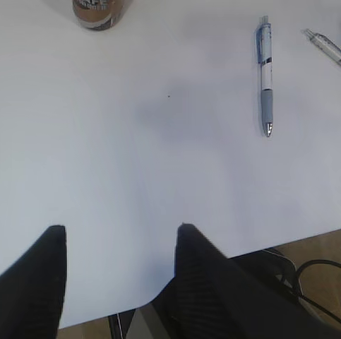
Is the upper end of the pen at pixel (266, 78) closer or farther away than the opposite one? Farther away
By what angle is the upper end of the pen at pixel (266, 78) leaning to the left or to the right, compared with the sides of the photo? 2 degrees left
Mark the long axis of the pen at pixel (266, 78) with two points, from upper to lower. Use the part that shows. (263, 16) and (268, 136)
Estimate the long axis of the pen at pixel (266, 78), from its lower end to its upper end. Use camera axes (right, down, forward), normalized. [0.01, -0.99, 0.14]
